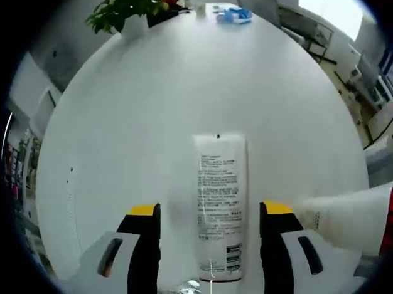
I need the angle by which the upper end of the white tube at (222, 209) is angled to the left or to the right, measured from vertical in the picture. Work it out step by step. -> Ends: upper (221, 134); lower (219, 282)
Result: 0°
